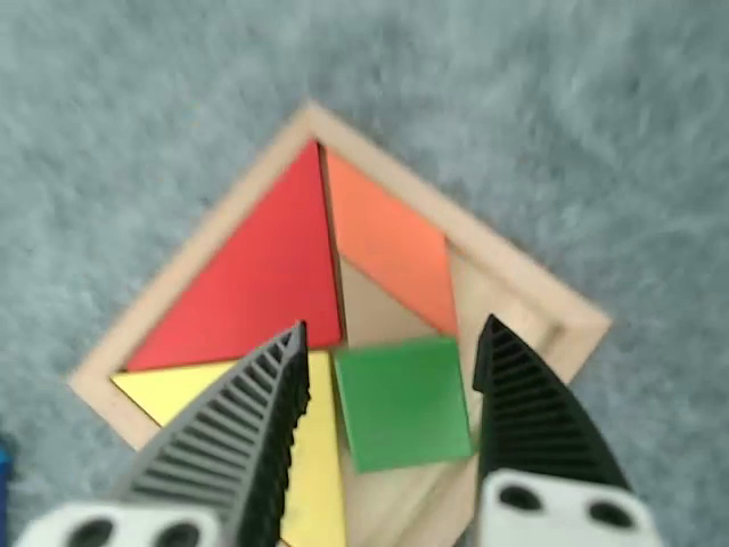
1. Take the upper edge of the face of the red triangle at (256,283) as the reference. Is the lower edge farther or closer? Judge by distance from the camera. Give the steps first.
Normal (right, down, forward): [-0.07, -0.19, -0.98]
Result: Closer
